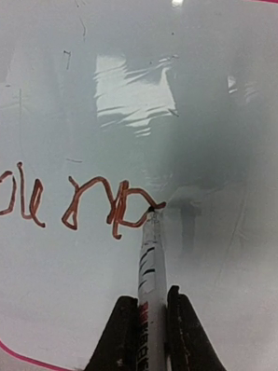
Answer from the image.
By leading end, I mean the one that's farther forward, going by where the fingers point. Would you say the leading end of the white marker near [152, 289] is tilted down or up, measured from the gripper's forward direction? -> down
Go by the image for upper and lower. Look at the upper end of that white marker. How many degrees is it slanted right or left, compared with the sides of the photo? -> 0 deg
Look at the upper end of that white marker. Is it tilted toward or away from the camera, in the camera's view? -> away from the camera
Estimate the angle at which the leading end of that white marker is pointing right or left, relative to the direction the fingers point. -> 0 deg
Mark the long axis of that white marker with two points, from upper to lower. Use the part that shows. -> [152, 209] and [152, 370]
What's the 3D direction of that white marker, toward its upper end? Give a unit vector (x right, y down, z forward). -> [0.04, -0.27, 0.96]
